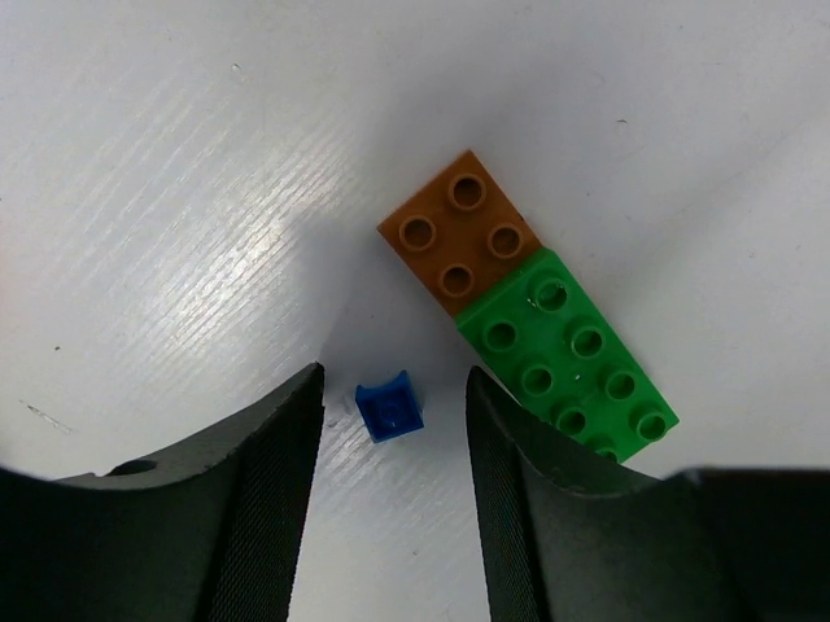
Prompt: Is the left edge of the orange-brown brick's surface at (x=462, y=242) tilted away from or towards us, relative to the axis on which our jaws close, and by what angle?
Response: Away by 2 degrees

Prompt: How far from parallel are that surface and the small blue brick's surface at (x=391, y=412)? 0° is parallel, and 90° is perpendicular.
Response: 5 degrees

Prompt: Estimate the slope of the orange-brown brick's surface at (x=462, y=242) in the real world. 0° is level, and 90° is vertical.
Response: 8 degrees

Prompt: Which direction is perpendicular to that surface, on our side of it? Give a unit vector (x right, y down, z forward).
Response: (-0.04, 0.17, -0.98)

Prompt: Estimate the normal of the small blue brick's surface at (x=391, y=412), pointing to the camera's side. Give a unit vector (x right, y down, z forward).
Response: (0.01, 0.25, -0.97)

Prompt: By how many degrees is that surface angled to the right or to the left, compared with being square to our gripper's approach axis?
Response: Right by 1 degree

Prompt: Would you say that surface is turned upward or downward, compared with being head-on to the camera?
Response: Down

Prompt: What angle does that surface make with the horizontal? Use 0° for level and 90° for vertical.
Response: 3 degrees

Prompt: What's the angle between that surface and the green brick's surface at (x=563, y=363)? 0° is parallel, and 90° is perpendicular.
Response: 1 degree

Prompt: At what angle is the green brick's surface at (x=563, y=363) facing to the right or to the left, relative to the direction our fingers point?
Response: Right by 3 degrees

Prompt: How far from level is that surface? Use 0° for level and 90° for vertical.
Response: 2 degrees

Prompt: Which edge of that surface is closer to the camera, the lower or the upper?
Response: Upper

